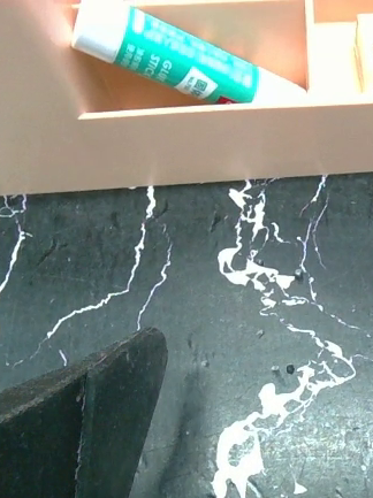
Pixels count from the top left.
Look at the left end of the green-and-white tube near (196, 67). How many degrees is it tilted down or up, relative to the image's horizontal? Up by 18°.
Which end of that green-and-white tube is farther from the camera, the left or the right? Right.
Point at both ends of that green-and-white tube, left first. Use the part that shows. (74, 27) and (303, 102)
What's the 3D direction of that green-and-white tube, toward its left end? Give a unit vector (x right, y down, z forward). (-0.95, -0.12, -0.29)
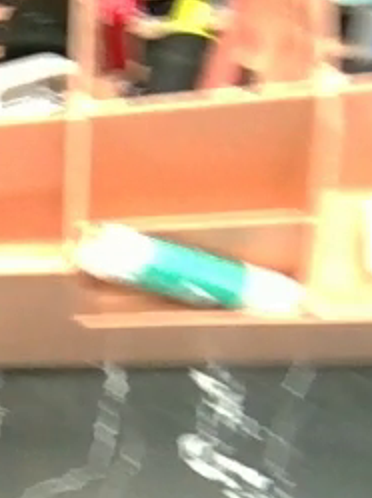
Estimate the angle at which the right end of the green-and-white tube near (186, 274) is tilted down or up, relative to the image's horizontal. Down by 16°.
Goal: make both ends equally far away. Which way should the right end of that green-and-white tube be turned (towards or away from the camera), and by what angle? Turn it towards the camera by 30°.
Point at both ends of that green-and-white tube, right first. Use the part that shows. (300, 306) and (79, 244)
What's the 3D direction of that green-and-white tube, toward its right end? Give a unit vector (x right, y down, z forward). (0.83, 0.28, 0.48)
